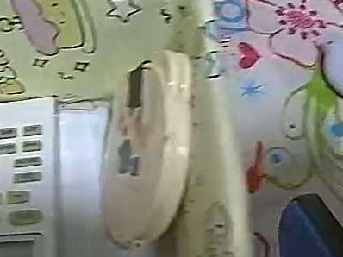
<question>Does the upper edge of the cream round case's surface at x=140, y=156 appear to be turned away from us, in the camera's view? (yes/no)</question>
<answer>Yes</answer>
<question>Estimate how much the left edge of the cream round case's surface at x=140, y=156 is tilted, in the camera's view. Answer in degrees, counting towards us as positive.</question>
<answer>-68</answer>
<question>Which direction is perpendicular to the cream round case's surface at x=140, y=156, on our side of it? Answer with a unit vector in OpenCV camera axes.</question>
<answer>[-0.90, -0.11, -0.42]</answer>
